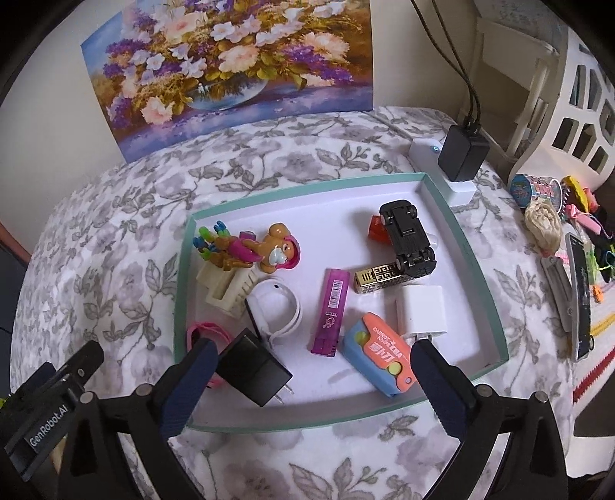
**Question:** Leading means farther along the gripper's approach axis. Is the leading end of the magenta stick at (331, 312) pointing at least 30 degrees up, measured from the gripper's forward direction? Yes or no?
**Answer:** yes

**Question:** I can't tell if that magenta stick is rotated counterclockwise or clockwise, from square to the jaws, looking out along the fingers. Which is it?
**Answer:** clockwise

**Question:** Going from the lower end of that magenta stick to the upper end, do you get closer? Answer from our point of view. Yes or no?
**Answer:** no

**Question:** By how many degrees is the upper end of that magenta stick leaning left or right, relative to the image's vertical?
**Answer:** 9 degrees right

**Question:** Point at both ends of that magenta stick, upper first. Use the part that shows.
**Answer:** (338, 269) and (324, 356)

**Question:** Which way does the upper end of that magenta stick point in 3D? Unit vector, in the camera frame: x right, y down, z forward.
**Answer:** [0.18, -0.84, 0.50]

